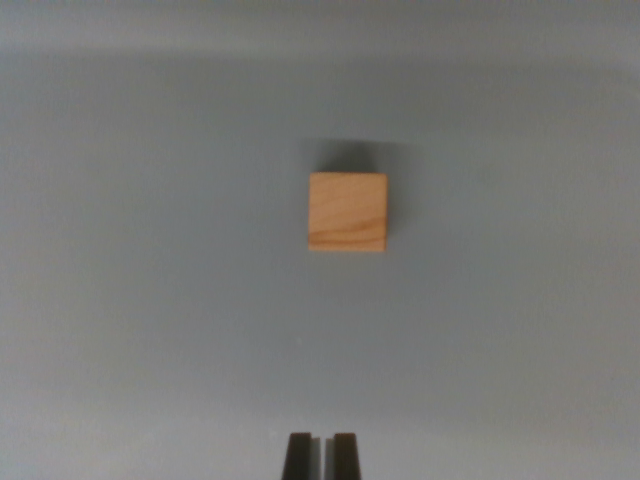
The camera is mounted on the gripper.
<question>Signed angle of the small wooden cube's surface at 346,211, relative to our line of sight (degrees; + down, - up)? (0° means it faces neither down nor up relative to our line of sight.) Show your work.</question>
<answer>Normal (right, down, forward): x=-0.01, y=0.06, z=-1.00
Result: 1</answer>
